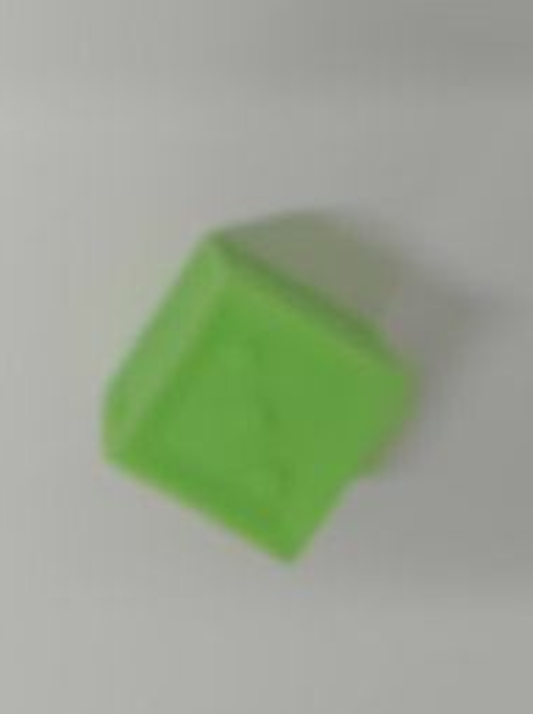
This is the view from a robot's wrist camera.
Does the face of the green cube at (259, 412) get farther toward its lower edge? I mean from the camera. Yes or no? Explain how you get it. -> Normal (right, down, forward): (0.09, 0.23, -0.97)
Result: Yes.
